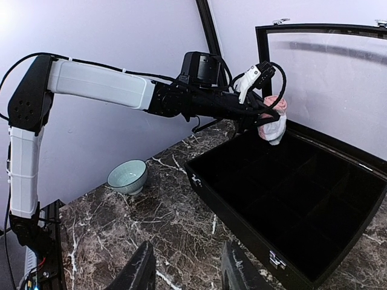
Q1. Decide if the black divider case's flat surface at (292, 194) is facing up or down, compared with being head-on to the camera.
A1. up

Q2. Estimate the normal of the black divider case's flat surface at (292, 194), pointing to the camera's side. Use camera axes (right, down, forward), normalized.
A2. (-0.25, -0.83, -0.50)

